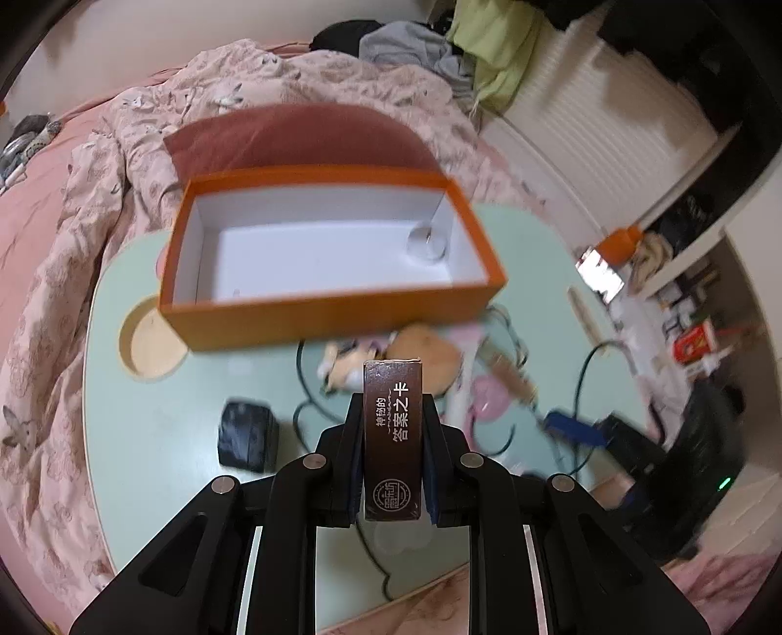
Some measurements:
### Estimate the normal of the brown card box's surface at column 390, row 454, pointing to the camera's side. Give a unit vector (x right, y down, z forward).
[-0.02, -0.22, -0.97]

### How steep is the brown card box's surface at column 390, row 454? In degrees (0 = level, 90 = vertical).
23°

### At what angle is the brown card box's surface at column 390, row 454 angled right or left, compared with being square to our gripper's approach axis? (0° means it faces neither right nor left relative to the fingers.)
2° left

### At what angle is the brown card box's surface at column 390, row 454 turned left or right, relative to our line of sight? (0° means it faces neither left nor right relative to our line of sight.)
1° left

